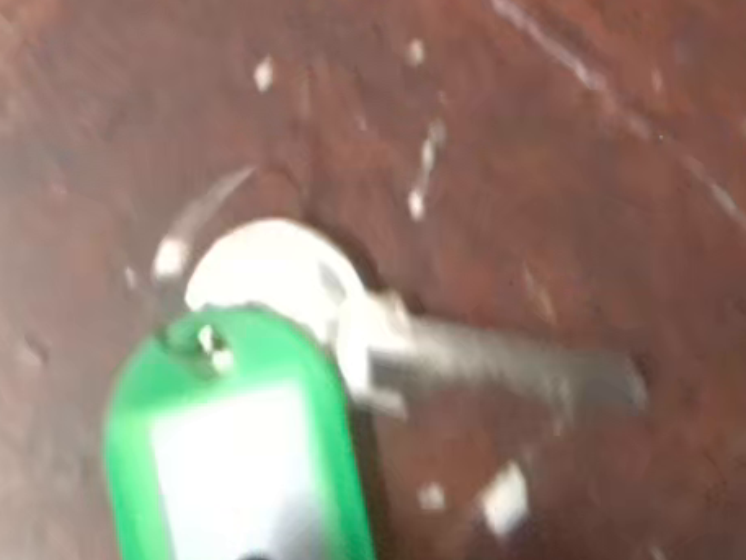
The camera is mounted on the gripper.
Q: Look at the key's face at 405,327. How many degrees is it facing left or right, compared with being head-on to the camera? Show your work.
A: Normal (right, down, forward): x=0.02, y=0.03, z=-1.00
Result: 3 degrees right
